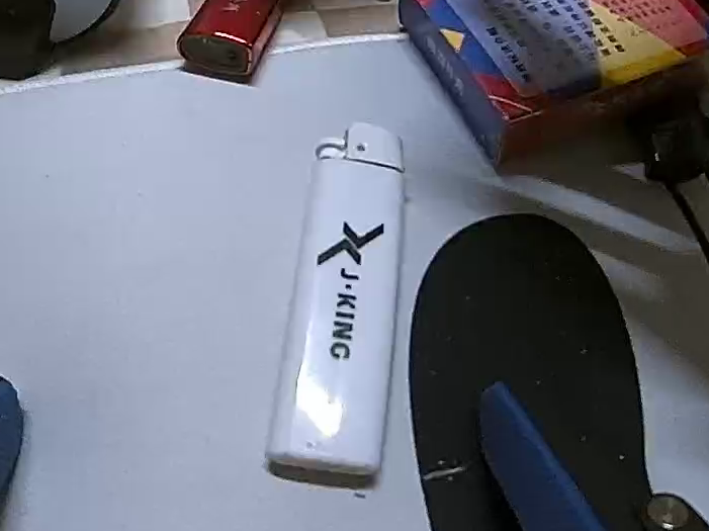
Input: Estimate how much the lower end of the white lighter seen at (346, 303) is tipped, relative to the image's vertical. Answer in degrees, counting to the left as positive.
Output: 8
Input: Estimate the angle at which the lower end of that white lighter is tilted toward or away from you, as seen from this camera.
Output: 28° toward.
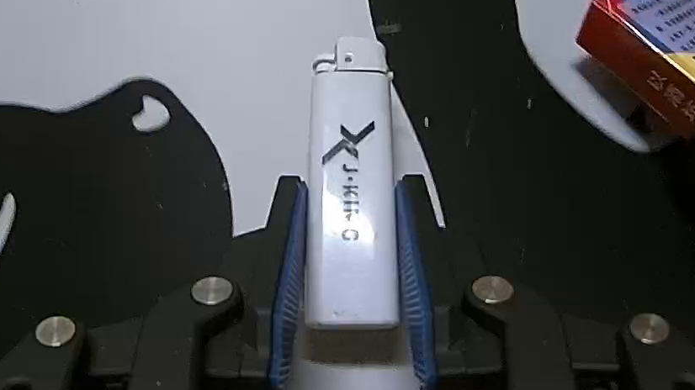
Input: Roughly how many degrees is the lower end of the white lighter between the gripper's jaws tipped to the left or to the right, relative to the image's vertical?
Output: 0°.
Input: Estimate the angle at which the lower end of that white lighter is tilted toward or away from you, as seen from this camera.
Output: 24° toward.
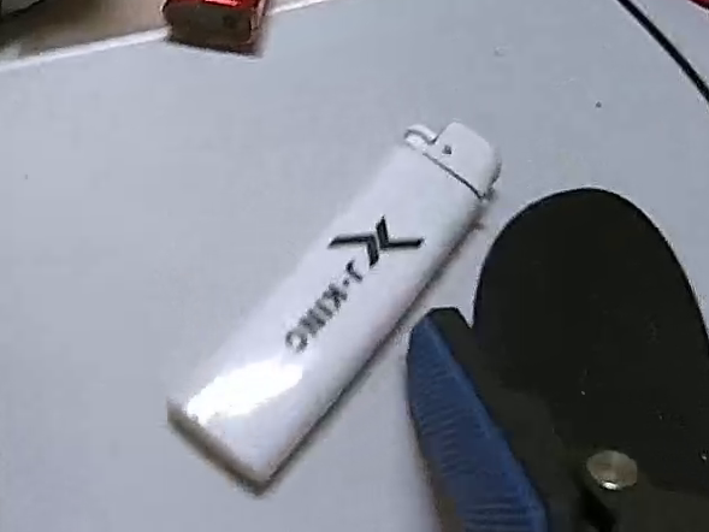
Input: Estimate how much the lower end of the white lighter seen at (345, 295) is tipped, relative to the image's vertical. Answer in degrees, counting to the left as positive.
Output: 39
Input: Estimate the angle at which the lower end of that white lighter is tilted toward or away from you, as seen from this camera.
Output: 24° toward.
